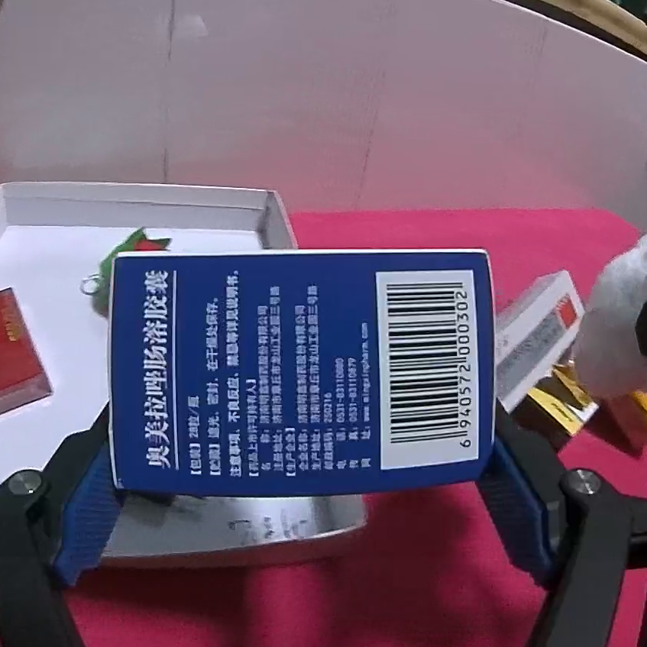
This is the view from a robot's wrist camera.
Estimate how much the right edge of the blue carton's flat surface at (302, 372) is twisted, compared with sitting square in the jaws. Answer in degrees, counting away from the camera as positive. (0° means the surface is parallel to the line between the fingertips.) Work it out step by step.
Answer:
Normal (right, down, forward): x=0.09, y=-0.07, z=-0.99
Line between the fingertips: x=1.00, y=0.00, z=0.06
Result: 2
